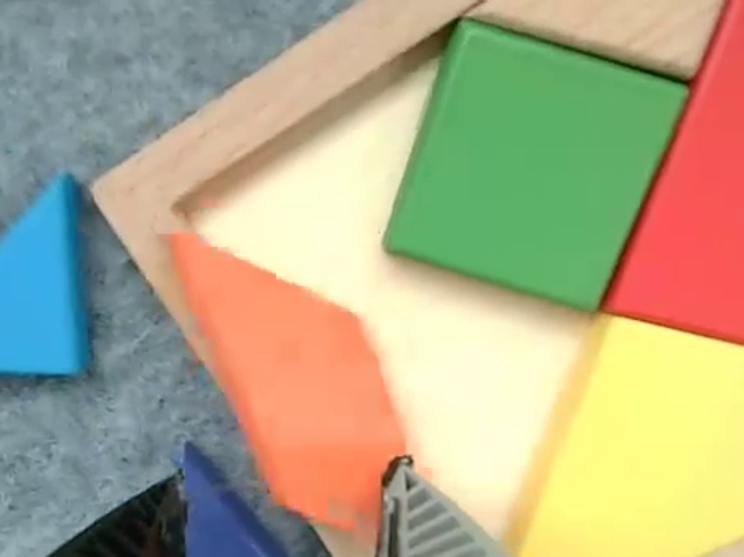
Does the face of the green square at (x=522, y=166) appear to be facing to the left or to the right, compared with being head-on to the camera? Right.
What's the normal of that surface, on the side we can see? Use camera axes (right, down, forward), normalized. x=0.11, y=0.17, z=-0.98
